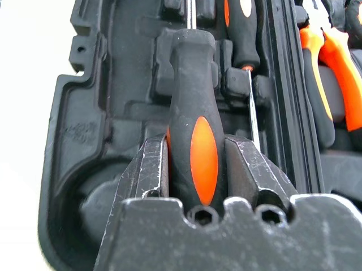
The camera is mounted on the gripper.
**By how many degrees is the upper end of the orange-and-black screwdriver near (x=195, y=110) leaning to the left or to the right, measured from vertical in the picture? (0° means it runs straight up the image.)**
To the left by 3 deg

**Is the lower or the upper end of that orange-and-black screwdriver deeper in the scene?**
The upper end

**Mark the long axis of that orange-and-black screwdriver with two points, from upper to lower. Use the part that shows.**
(x=189, y=0) and (x=200, y=211)

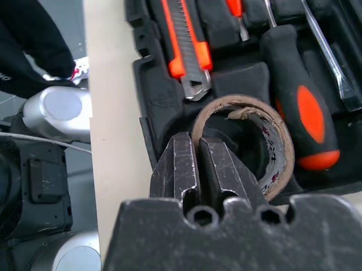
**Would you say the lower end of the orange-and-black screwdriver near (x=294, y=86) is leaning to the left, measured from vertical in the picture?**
No

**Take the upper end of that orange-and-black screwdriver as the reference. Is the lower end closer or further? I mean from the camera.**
Closer

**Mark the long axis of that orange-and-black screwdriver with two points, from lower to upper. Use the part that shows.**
(x=325, y=169) and (x=261, y=2)

